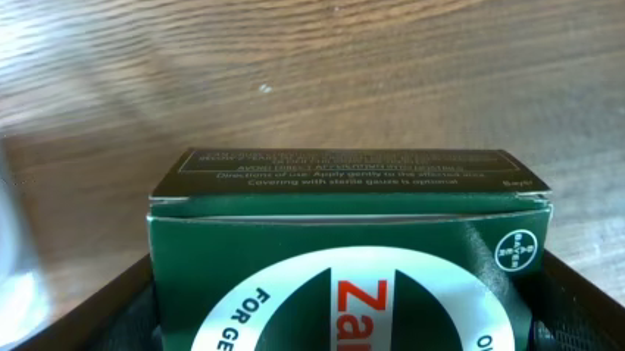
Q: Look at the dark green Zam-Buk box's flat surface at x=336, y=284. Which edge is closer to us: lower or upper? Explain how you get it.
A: Normal (right, down, forward): (-0.04, 0.43, -0.90)
Result: the upper edge
